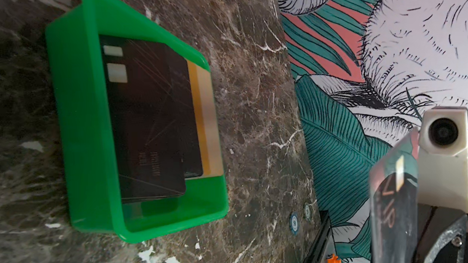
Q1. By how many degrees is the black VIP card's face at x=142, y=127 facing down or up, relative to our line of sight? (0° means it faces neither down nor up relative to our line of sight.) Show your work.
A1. Normal (right, down, forward): x=0.18, y=-0.24, z=-0.95
Result: up by 14°

